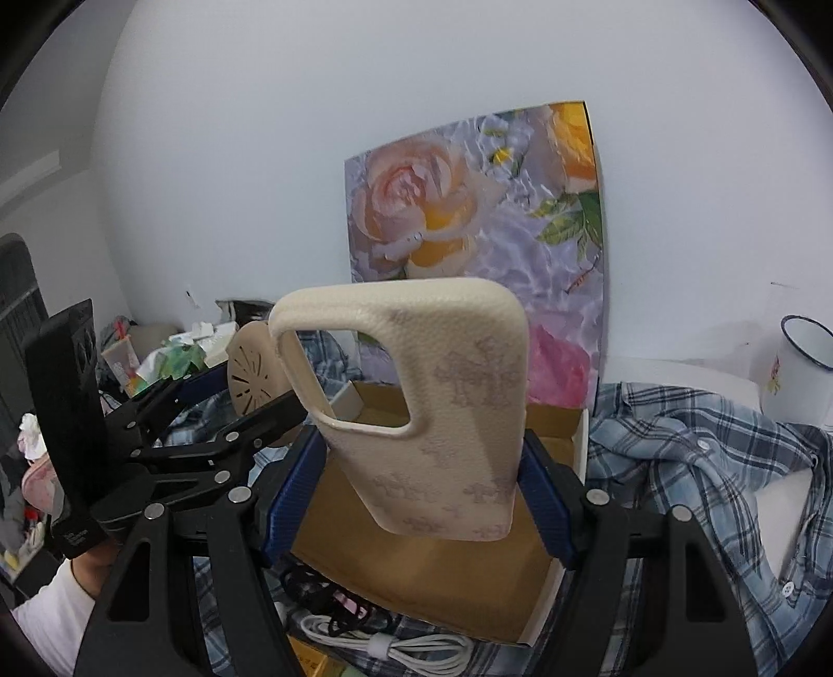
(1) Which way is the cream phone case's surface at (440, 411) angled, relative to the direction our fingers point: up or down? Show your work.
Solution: Normal (right, down, forward): x=-0.20, y=0.53, z=-0.83
Fingers: x=0.00, y=-0.23, z=0.97
Result: Down
